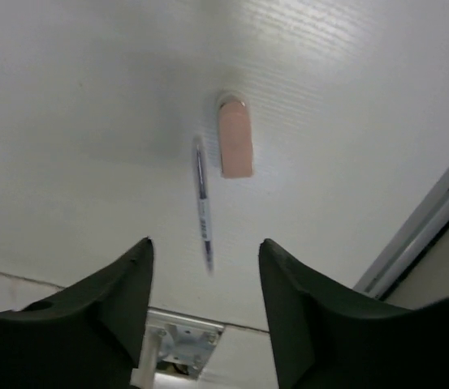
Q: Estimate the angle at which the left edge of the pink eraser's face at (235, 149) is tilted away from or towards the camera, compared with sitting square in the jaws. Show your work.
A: Normal (right, down, forward): x=0.02, y=0.66, z=-0.75
Line between the fingertips: x=1.00, y=-0.01, z=0.05
Result: away by 1°
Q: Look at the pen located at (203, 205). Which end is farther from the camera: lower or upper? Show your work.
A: Ends: upper (197, 137); lower (210, 273)
Axis, lower to upper (right, down, forward): x=-0.05, y=-0.85, z=-0.53
Result: lower
